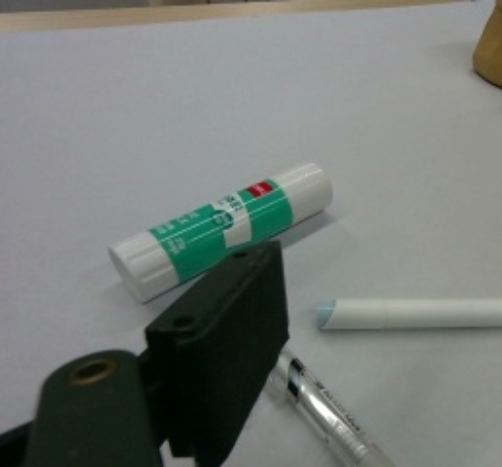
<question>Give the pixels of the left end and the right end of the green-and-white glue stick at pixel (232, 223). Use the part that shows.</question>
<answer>(121, 277) and (328, 178)</answer>
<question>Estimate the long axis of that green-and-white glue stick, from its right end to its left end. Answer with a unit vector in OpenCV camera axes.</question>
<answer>x=-0.82, y=0.44, z=-0.36</answer>
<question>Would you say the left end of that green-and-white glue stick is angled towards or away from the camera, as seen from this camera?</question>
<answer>Towards</answer>
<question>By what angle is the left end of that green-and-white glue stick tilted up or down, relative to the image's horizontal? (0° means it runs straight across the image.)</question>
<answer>Down by 26°</answer>
